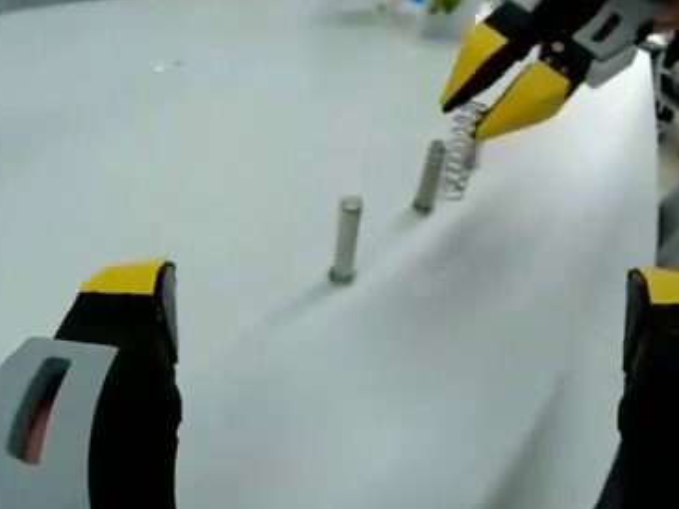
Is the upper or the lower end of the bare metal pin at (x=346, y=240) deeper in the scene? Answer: Lower
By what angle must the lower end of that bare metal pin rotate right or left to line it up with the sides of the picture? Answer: Turn it 7° right
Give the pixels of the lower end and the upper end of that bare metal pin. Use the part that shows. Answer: (x=341, y=284) and (x=352, y=196)
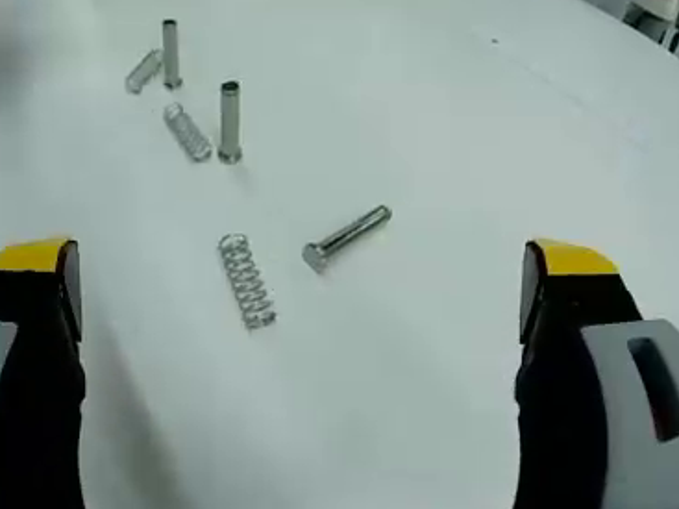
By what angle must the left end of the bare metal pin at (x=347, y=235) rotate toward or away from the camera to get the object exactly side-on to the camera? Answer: Turn it 33° away from the camera
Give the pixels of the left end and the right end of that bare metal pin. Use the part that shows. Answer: (x=305, y=261) and (x=389, y=208)
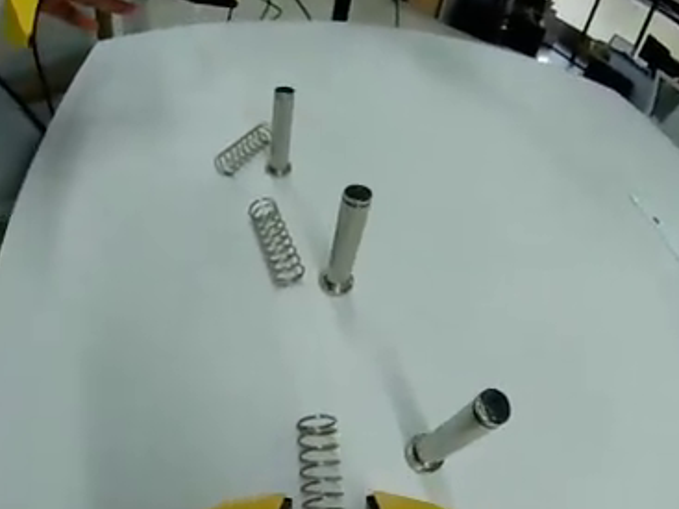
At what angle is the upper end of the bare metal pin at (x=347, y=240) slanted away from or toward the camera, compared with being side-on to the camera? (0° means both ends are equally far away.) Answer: 46° toward
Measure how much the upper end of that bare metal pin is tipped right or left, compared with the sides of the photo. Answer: 13° right
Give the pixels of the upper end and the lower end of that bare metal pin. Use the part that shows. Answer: (x=360, y=185) and (x=334, y=295)
